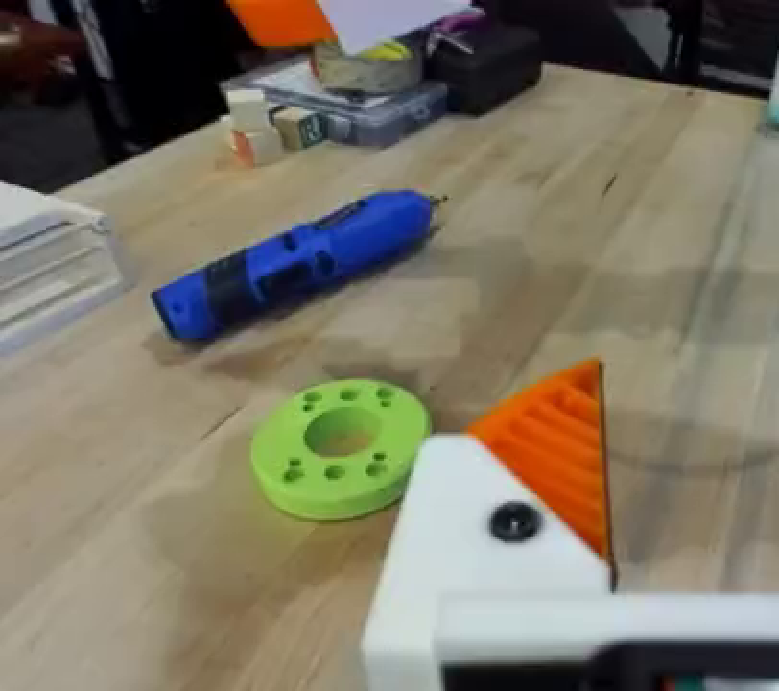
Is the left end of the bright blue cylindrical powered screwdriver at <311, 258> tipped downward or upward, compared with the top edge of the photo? Downward
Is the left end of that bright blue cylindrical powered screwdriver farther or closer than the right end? Closer
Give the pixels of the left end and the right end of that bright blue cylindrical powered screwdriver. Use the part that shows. <163, 323> and <442, 201>
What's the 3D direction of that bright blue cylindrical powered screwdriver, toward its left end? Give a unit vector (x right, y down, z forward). [-0.79, 0.47, -0.40]
